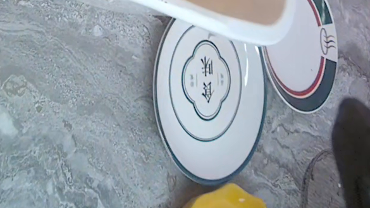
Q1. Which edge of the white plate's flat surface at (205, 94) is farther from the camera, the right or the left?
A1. The right edge.

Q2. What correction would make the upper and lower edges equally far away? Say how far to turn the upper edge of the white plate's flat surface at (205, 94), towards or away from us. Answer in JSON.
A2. {"turn": "away", "degrees": 5}

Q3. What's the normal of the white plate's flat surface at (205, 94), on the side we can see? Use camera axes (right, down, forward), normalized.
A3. (0.69, 0.08, -0.72)

